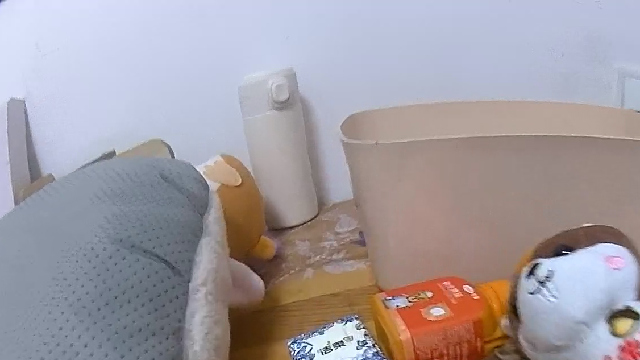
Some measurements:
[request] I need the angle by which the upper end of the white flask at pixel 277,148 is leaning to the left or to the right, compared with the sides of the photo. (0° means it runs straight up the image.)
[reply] Left by 12 deg
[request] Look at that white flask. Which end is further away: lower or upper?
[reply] Lower
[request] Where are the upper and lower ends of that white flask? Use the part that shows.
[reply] 263,71 and 295,225
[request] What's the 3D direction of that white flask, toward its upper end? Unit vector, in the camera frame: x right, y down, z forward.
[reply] [-0.20, -0.94, -0.29]
